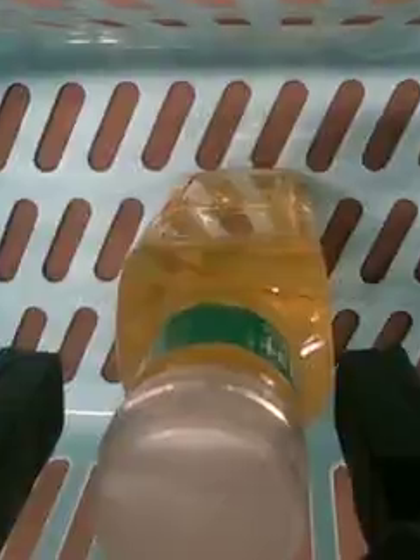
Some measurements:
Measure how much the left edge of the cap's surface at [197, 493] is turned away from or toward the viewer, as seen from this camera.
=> Away by 7°
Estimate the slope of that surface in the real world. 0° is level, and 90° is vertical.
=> 8°
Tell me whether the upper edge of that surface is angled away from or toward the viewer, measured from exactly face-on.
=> Toward
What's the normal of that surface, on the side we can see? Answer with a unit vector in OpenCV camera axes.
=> x=-0.10, y=0.22, z=-0.97
